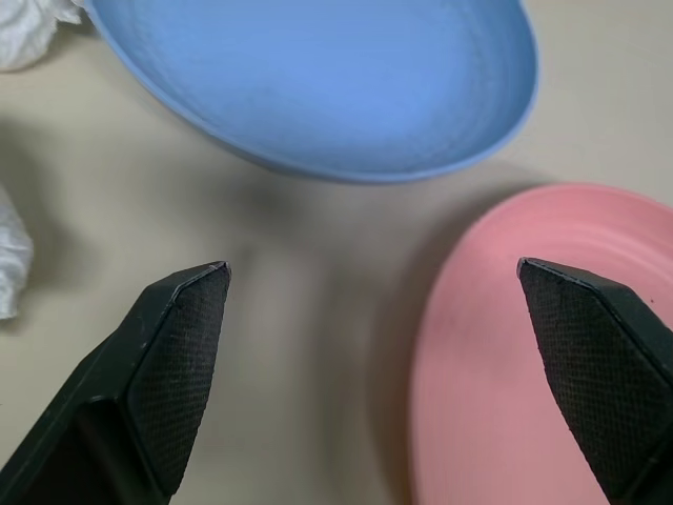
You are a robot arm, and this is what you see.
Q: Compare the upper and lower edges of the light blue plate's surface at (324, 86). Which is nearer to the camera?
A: lower
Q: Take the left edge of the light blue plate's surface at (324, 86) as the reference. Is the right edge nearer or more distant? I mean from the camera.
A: more distant
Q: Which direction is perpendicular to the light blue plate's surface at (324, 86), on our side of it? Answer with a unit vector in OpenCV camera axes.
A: [0.32, -0.39, -0.87]
